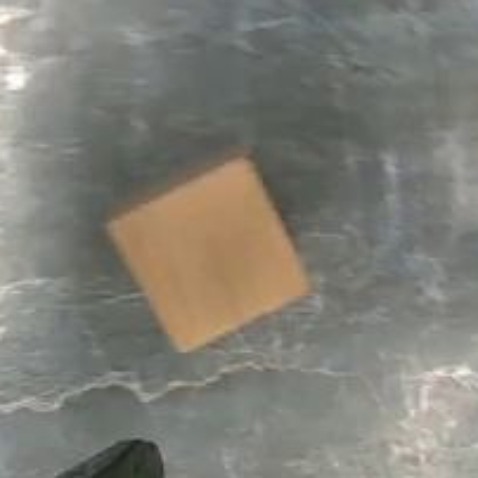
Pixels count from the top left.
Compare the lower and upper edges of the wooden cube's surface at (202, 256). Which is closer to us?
Upper.

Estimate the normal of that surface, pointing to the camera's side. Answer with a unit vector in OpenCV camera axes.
[0.04, 0.20, -0.98]

